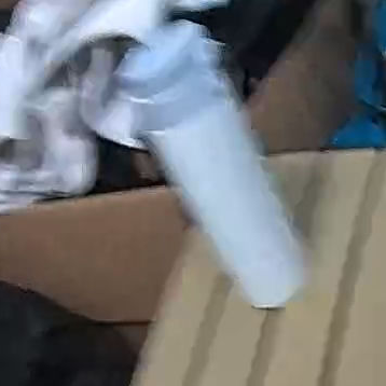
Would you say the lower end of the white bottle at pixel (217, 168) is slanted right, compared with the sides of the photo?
yes
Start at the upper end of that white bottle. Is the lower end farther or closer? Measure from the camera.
farther
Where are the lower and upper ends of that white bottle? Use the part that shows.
(290, 299) and (153, 33)
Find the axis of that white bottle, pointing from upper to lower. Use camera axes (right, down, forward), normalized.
(0.43, 0.69, 0.58)
